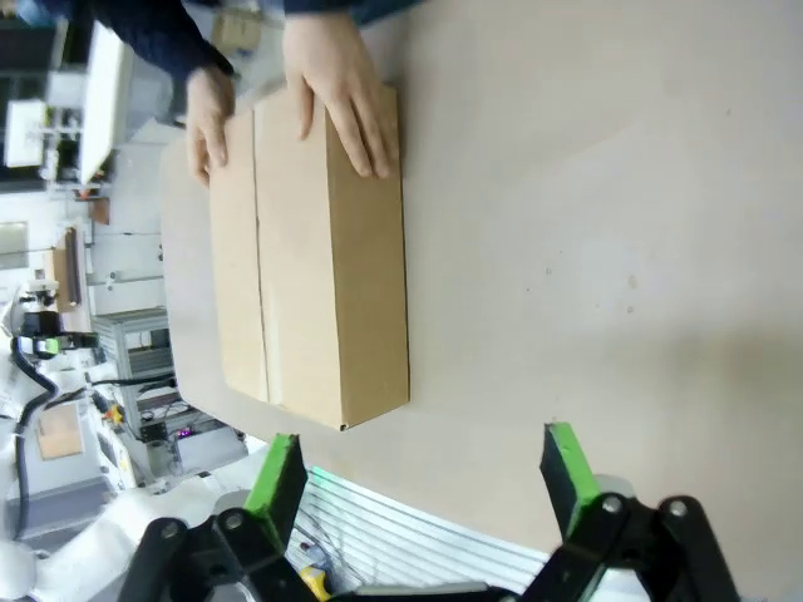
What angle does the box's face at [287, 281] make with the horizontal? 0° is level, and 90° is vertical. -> 2°
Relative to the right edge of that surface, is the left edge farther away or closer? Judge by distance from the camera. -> farther away
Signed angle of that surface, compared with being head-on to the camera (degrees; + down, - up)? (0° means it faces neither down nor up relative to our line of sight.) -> 9
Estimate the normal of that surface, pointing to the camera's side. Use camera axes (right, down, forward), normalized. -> x=-0.63, y=0.12, z=-0.77
